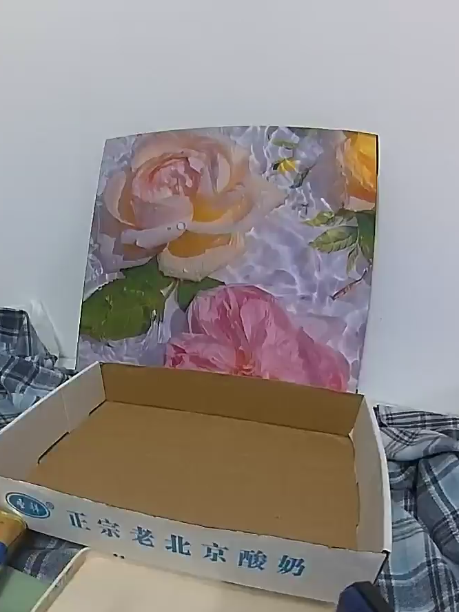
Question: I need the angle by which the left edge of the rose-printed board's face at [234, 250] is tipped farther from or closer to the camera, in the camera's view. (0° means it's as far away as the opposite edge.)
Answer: Farther by 16 deg.

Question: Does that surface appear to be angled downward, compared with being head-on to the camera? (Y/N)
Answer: N

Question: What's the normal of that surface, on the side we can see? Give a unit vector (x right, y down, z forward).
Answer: (-0.28, -0.13, -0.95)

